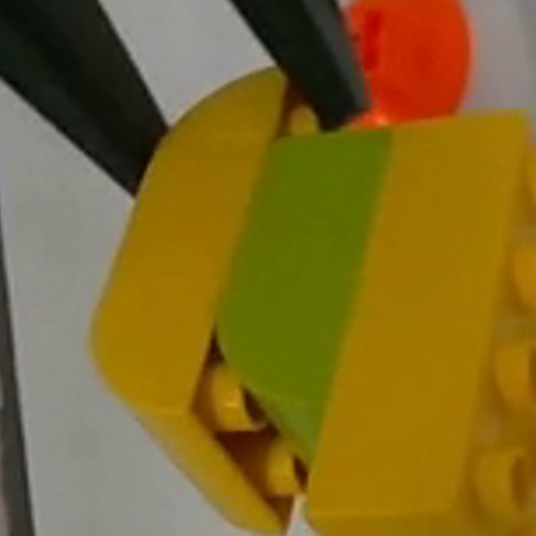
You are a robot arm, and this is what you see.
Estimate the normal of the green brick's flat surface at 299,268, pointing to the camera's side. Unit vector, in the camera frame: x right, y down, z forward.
x=-0.42, y=-0.63, z=-0.66
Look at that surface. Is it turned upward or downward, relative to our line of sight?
up
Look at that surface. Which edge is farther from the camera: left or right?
left
